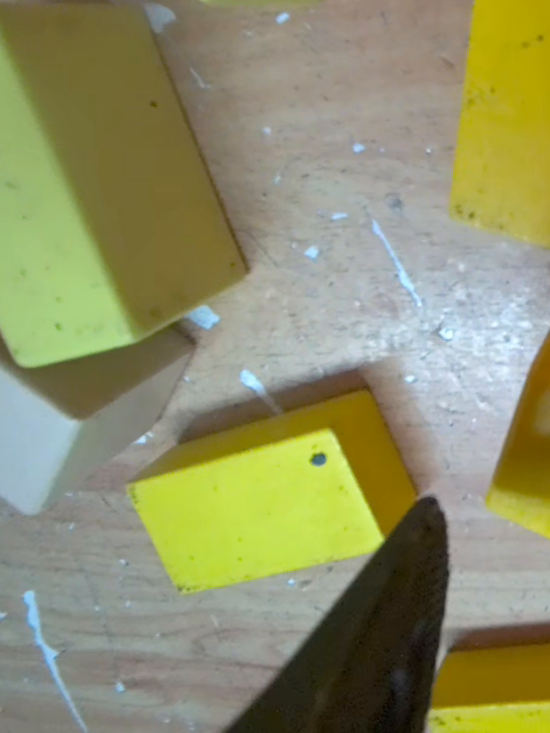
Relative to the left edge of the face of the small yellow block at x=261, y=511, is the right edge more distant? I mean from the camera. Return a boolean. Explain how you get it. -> Normal (right, down, forward): x=-0.58, y=0.44, z=-0.68
Result: False
